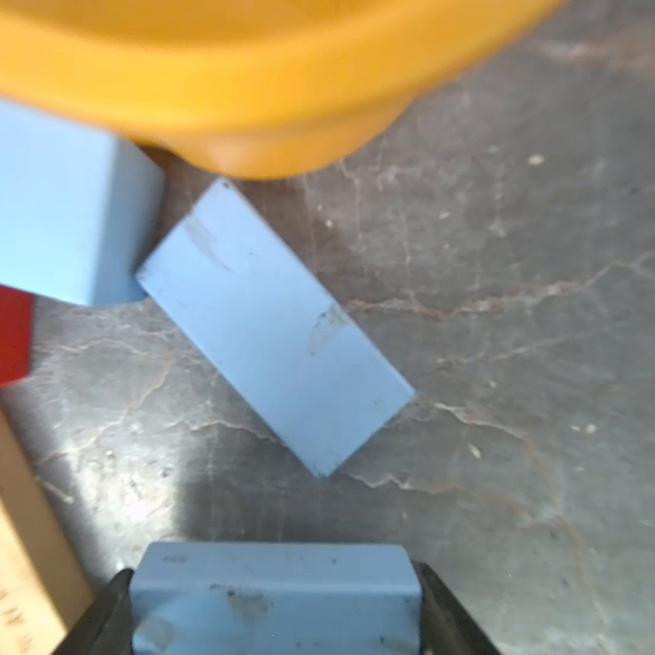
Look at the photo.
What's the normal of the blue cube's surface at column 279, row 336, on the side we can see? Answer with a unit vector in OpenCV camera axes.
x=0.05, y=0.07, z=-1.00

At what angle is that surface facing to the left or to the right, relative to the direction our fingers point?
Left by 5°

